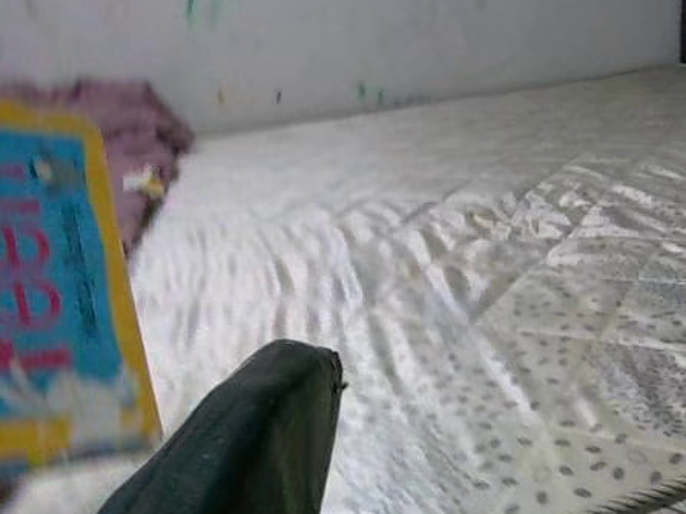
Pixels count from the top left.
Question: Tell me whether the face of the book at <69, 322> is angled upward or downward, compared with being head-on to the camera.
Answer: up

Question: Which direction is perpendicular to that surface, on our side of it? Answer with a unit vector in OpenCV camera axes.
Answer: (0.41, -0.42, -0.81)

